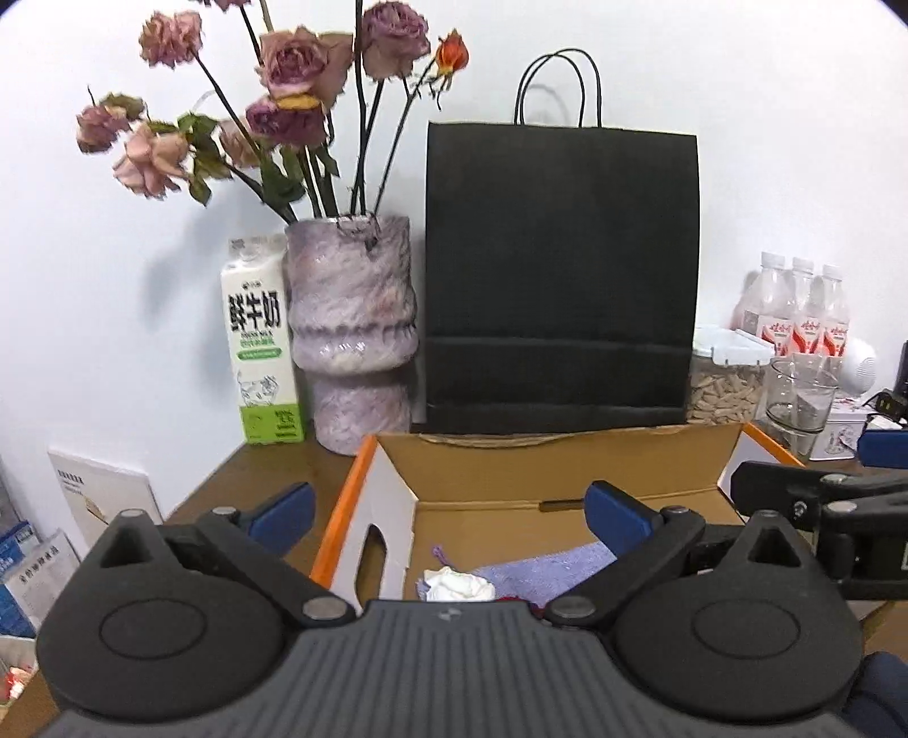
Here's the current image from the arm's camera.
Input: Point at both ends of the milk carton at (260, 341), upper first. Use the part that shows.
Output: (250, 236) and (277, 445)
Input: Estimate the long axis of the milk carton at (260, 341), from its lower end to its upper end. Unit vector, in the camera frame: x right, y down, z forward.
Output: (-0.02, -0.96, -0.28)
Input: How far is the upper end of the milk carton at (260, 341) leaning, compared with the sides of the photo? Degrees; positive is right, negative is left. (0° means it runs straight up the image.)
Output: -7
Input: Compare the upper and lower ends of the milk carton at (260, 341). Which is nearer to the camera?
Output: The upper end
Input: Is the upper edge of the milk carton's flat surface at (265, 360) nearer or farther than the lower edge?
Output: Nearer
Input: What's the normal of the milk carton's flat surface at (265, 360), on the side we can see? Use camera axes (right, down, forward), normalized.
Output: (0.16, 0.28, -0.95)
